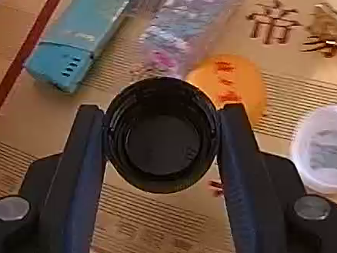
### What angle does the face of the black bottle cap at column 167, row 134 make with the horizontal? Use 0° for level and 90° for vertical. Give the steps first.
Normal (right, down, forward): (-0.15, 0.00, -0.99)
Up: (-0.08, -0.44, -0.89)
Result: 27°.

